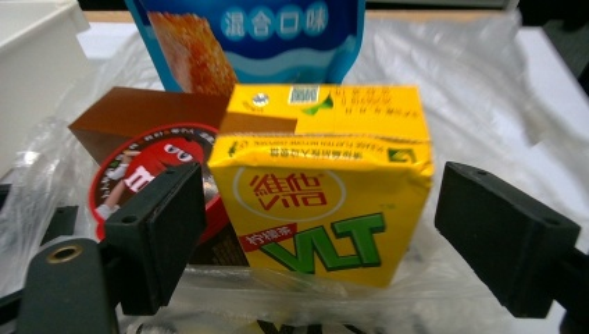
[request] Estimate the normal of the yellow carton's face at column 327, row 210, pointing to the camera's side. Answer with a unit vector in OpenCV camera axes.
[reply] (-0.13, 0.71, -0.69)
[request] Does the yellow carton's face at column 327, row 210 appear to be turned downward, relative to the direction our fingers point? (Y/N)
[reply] Y
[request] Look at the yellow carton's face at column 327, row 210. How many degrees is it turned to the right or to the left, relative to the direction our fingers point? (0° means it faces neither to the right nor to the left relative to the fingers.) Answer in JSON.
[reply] {"direction": "left", "degrees": 8}
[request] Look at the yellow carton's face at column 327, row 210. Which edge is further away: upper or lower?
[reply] Lower
